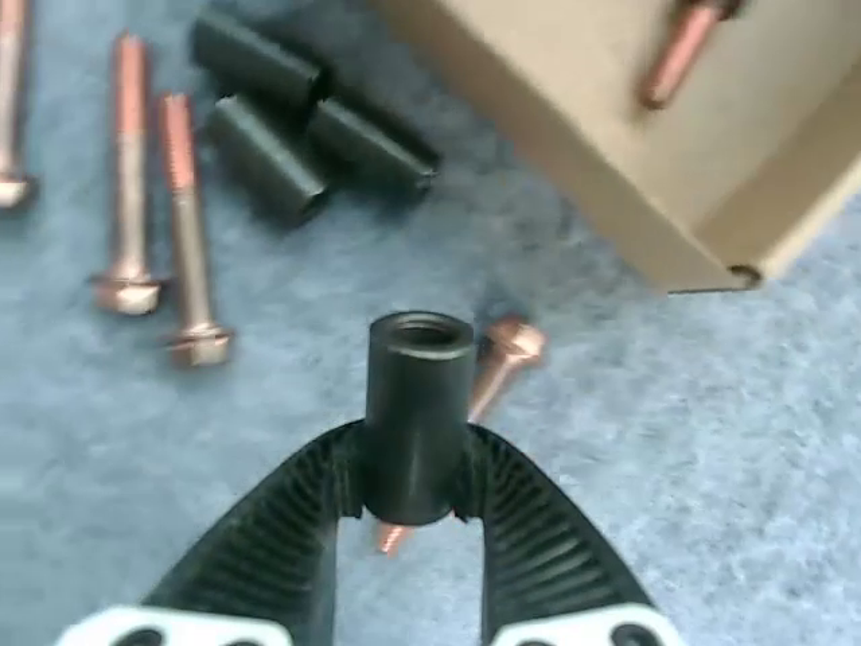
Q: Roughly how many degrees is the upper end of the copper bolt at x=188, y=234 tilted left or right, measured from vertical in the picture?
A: 7° left
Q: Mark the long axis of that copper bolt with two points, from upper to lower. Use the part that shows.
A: x=171, y=94 and x=204, y=364
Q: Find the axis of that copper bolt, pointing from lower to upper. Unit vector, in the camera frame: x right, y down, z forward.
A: x=-0.13, y=-0.99, z=0.04
